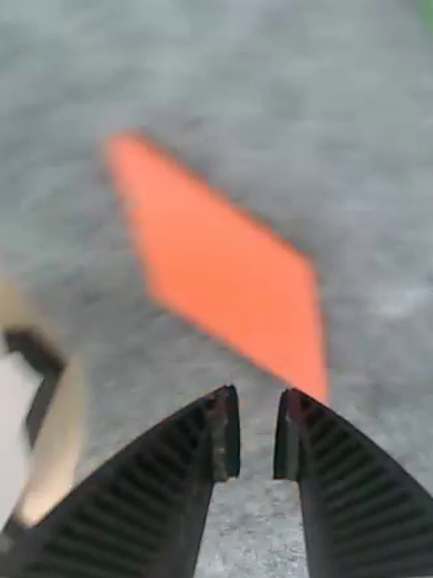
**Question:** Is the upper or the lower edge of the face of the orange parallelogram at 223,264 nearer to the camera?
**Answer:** the upper edge

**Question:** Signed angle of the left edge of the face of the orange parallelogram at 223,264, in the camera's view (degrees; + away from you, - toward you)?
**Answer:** 4

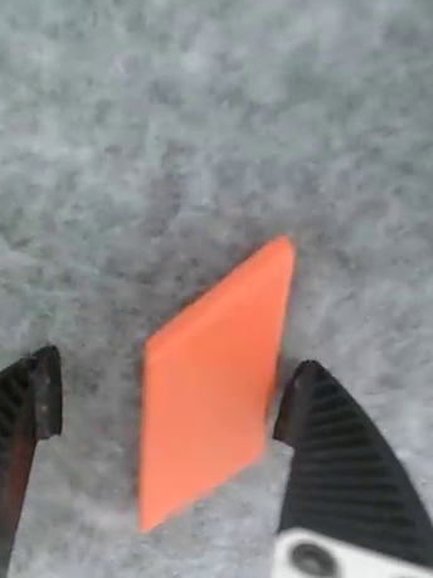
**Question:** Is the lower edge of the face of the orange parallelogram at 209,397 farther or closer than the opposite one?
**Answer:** farther

